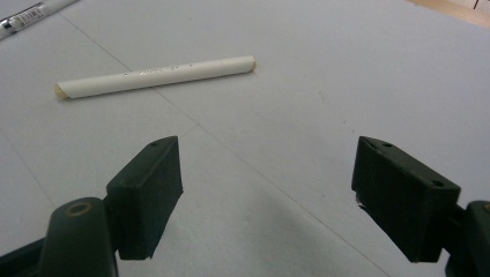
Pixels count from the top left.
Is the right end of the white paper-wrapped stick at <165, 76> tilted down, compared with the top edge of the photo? nope
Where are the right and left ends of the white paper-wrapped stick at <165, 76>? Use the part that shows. <256, 63> and <56, 92>
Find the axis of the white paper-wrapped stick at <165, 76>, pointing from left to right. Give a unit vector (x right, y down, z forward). x=0.97, y=-0.19, z=0.18
